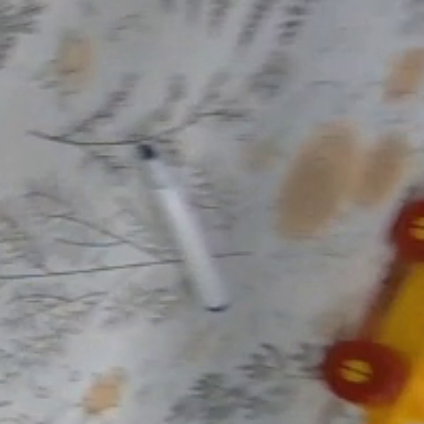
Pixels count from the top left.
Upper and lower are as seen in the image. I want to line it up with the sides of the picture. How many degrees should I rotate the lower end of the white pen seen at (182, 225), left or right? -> turn it left by 24°
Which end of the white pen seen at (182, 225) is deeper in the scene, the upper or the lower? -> the lower end
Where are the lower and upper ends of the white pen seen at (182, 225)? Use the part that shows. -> (220, 310) and (145, 143)
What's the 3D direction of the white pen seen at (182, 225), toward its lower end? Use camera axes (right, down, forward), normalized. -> (0.24, 0.66, 0.71)
